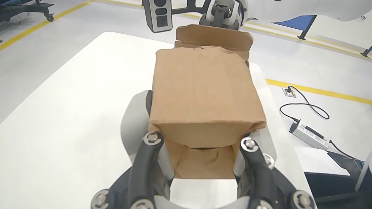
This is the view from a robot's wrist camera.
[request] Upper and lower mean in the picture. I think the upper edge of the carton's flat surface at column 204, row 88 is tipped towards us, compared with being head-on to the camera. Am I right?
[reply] Nope
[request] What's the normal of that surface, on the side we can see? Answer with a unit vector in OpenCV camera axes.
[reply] x=-0.05, y=-0.58, z=-0.81
